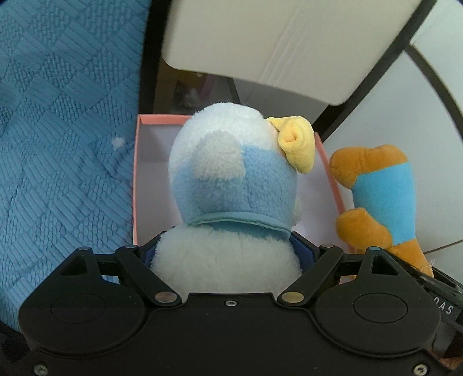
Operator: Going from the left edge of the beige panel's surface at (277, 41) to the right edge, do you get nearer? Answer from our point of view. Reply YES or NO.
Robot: NO
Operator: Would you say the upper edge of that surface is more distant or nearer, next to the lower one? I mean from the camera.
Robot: Nearer
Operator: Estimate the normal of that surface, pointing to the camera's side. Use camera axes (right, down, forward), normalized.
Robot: [0.18, 0.88, -0.44]
